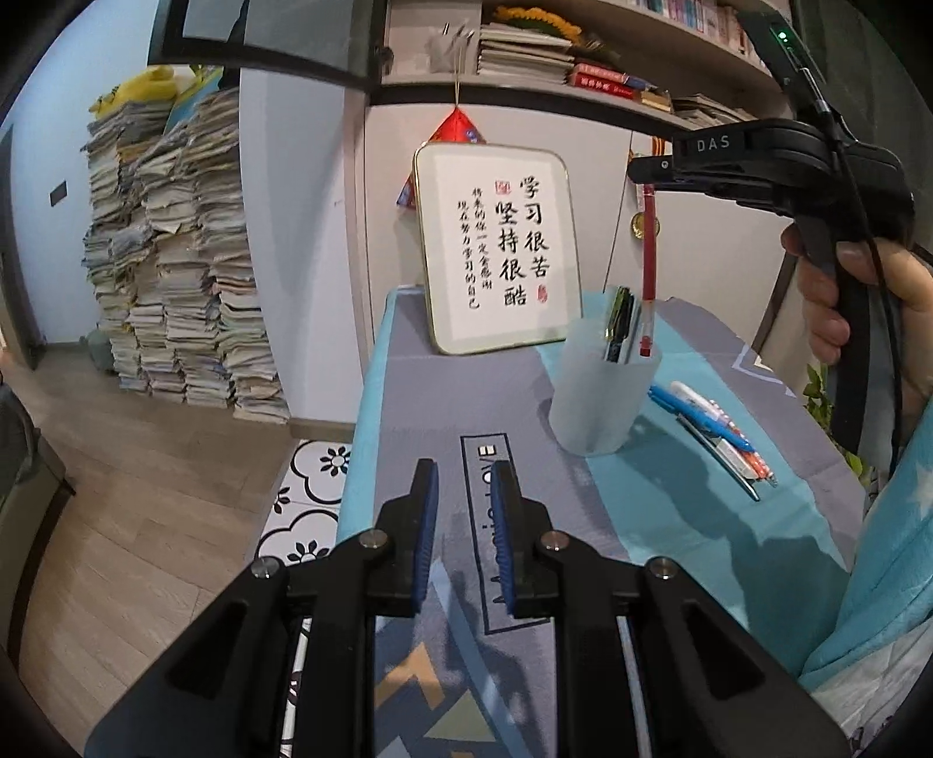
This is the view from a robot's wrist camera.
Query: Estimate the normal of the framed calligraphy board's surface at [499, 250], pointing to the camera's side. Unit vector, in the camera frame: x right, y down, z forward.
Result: (0.34, 0.18, -0.92)
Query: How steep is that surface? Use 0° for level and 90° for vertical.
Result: 64°
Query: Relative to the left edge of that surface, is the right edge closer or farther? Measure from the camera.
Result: Farther
